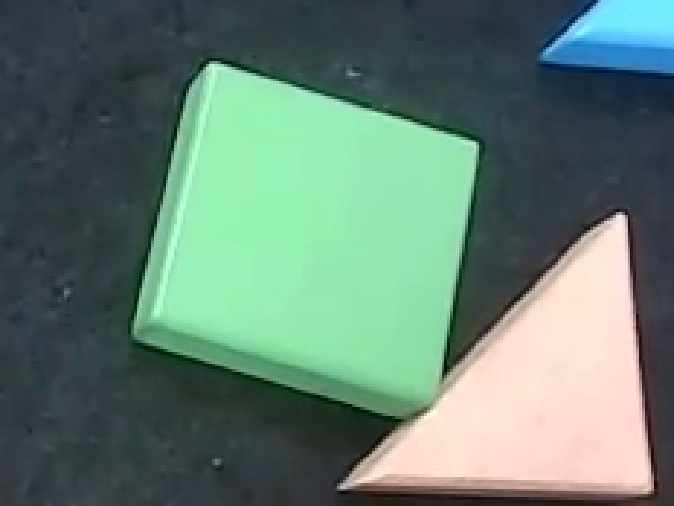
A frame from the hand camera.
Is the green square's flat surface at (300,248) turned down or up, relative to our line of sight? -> Up.
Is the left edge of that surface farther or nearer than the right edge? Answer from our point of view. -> Nearer.
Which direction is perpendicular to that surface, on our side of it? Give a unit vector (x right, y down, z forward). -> [0.41, -0.29, -0.87]
